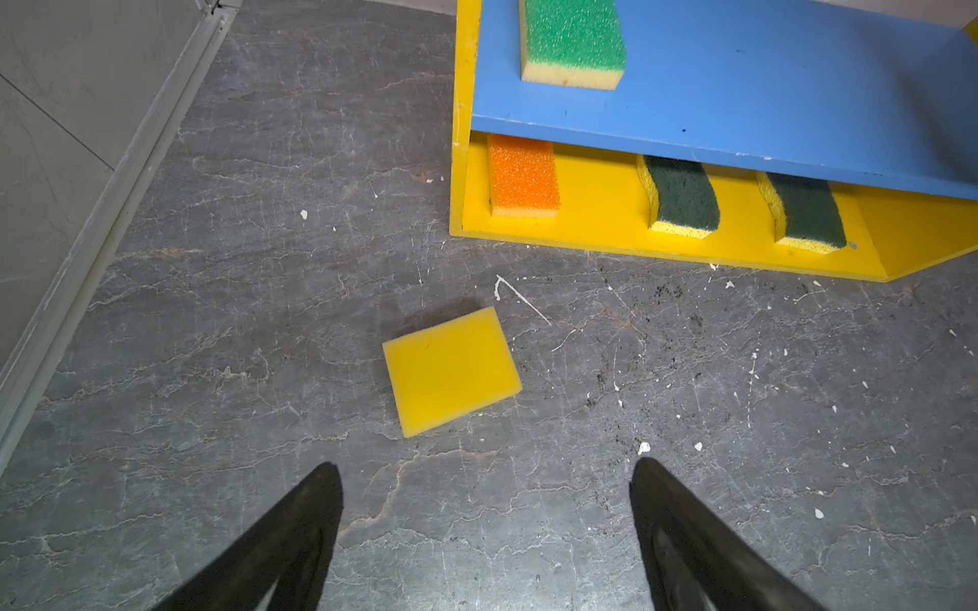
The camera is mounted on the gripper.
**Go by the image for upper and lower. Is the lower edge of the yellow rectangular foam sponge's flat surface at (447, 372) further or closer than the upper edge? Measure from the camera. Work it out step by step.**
Normal (right, down, forward): (0.13, -0.33, -0.93)
Result: Closer.

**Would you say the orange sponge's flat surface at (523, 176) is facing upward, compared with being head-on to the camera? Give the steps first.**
Normal (right, down, forward): (0.14, -0.32, -0.94)
Result: Yes.

